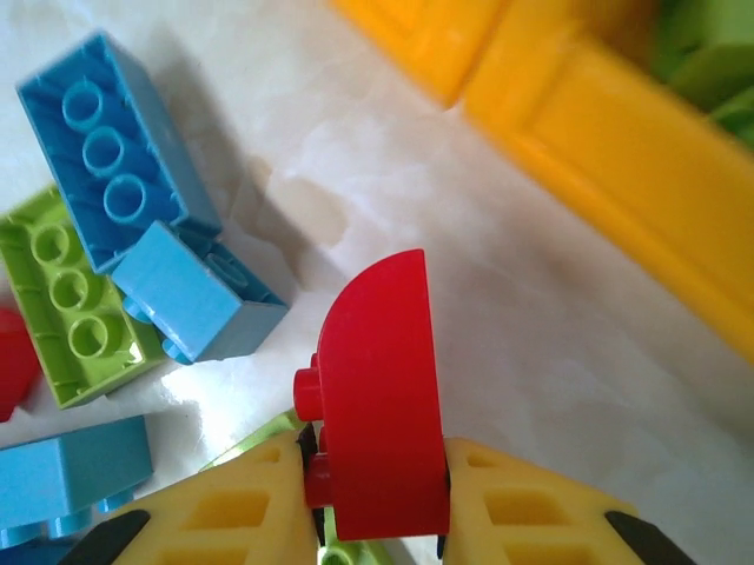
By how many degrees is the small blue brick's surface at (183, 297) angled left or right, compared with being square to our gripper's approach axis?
left by 10°

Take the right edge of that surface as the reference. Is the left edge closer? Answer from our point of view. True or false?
false

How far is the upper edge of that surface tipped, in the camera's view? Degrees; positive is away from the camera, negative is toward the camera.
5

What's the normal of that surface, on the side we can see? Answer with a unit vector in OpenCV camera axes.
(-0.15, -0.10, -0.98)

